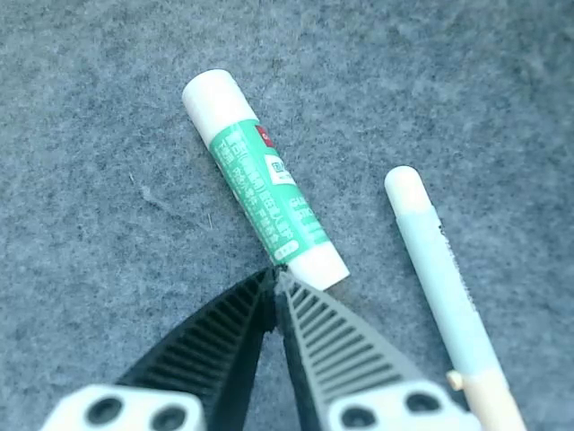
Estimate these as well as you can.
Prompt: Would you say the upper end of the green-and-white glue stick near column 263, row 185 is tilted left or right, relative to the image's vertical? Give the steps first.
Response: Ends: upper column 200, row 74; lower column 323, row 290
Result: Left.

